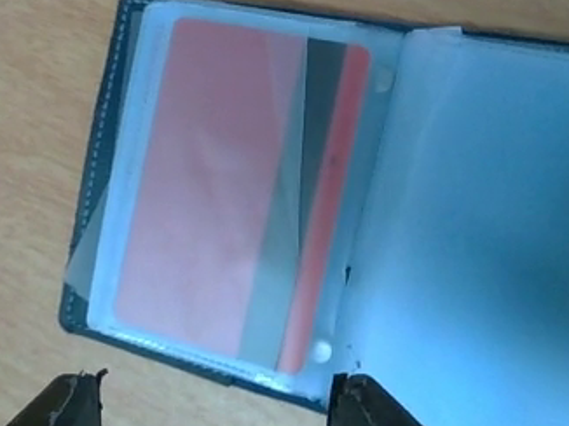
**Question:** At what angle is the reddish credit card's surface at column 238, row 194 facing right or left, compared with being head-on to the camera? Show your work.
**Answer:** Normal (right, down, forward): (-0.23, 0.04, -0.97)
Result: 17 degrees left

